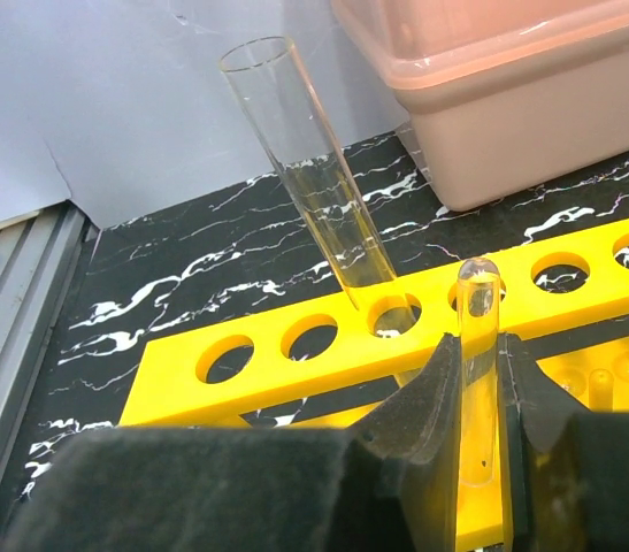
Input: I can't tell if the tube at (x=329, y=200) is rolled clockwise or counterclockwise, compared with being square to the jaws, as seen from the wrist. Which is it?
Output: counterclockwise
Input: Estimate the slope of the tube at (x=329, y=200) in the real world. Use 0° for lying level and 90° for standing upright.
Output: 86 deg
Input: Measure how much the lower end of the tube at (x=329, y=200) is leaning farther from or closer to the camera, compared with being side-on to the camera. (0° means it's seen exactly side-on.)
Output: 38 deg farther from the camera
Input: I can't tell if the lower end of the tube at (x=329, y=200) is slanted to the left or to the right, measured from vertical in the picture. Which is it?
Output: to the right
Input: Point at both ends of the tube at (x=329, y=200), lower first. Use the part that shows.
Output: (x=398, y=334) and (x=248, y=42)
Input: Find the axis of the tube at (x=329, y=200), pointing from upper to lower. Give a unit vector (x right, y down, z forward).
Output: x=0.39, y=0.64, z=0.66
